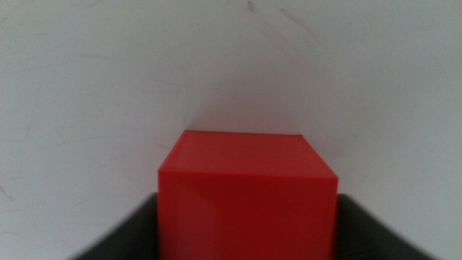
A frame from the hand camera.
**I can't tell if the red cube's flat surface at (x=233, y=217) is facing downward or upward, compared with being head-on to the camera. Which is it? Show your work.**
Normal (right, down, forward): x=0.04, y=0.19, z=-0.98
Result: Down

